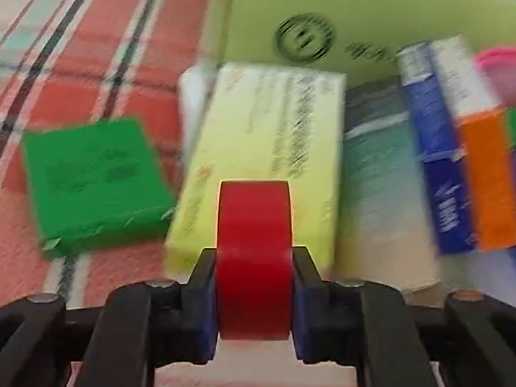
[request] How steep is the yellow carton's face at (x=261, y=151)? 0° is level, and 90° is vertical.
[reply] 11 degrees
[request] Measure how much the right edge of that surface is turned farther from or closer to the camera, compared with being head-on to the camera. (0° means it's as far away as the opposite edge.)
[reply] 3 degrees farther from the camera
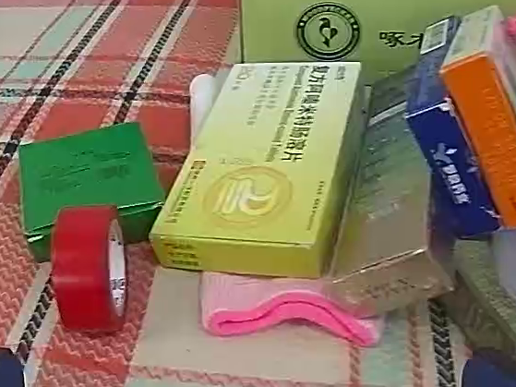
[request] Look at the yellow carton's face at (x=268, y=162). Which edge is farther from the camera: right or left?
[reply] the left edge
